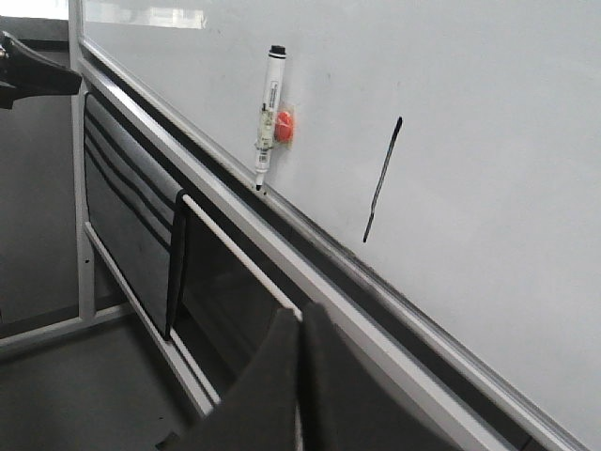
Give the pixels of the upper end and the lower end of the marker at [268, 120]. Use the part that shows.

[278, 45] and [258, 190]

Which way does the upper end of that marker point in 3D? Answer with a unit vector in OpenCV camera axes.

[0.17, -0.87, -0.47]

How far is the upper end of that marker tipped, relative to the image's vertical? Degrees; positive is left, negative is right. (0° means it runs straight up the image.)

-8

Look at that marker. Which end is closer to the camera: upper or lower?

upper

